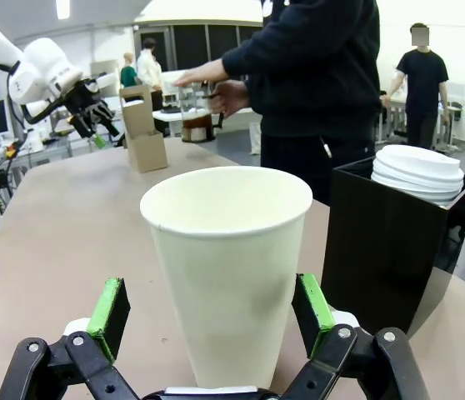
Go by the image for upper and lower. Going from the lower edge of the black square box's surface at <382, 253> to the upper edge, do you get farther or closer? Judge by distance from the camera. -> closer
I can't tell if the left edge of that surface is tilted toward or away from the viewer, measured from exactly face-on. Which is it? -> away
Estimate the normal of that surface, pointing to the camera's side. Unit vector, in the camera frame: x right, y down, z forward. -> [-0.83, 0.26, -0.48]
